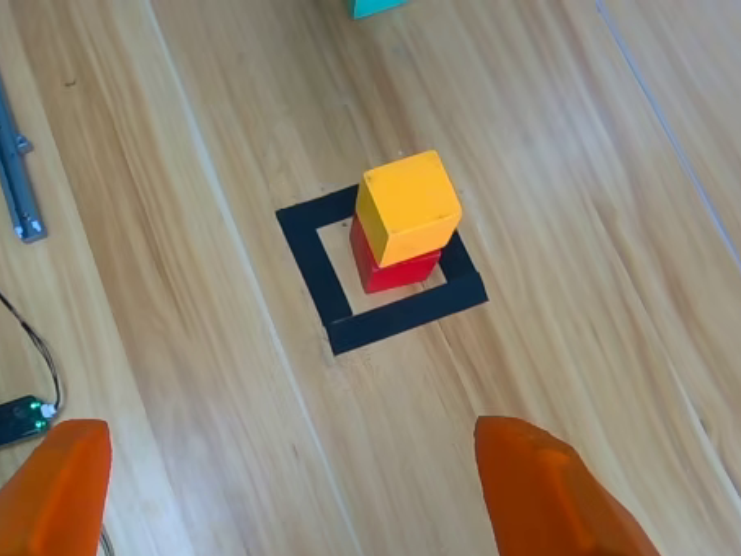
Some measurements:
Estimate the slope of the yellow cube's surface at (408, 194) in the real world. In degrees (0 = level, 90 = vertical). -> 3°
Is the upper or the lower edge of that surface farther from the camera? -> upper
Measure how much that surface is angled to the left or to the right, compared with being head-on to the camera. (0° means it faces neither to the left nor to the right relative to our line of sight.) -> 8° right
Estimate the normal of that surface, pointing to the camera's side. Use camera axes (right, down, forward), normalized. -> [0.07, -0.37, -0.93]
